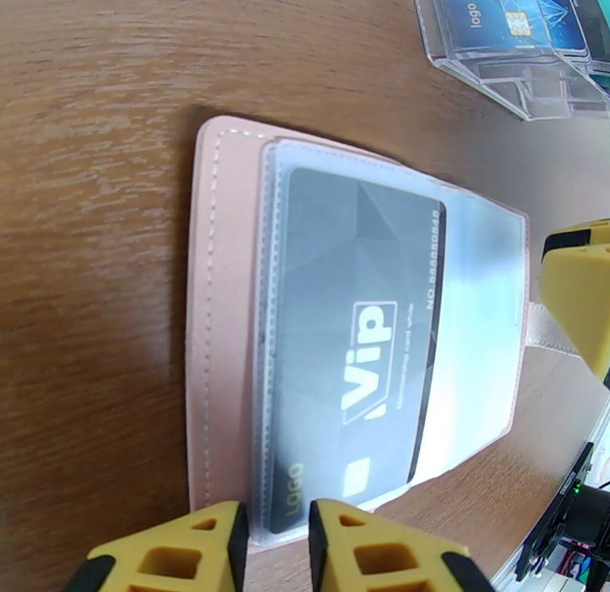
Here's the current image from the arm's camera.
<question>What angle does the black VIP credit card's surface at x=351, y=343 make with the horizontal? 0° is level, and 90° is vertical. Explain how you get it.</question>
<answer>Normal (right, down, forward): x=0.59, y=0.07, z=-0.80
Up: x=0.59, y=0.09, z=-0.80
Result: 1°.</answer>
